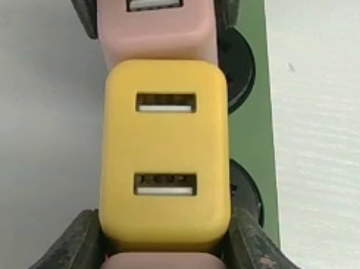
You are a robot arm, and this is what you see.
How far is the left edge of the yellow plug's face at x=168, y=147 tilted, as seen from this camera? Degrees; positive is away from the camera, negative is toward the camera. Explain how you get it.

Normal (right, down, forward): [0.00, -0.42, -0.91]
Result: 1

